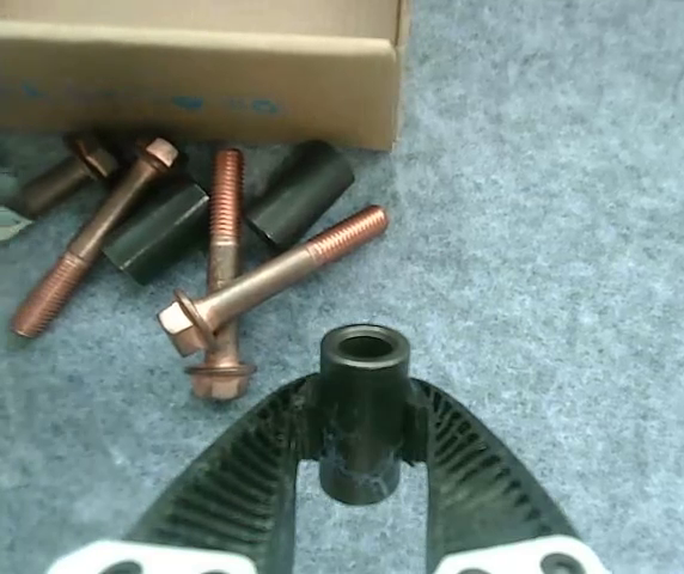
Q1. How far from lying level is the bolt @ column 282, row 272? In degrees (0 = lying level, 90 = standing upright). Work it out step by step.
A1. Ends: right column 386, row 213; left column 169, row 336
Axis, left to right (right, down, forward): x=0.79, y=-0.49, z=0.38
Up: x=-0.09, y=-0.20, z=-0.98
Result: 20 degrees.

